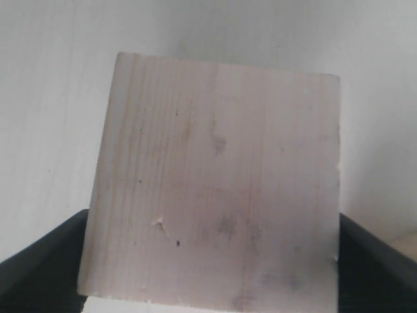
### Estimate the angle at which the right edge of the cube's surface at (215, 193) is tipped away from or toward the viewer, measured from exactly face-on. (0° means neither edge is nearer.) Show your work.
Normal (right, down, forward): (0.02, -0.14, -0.99)
Result: Away from the viewer by 2°

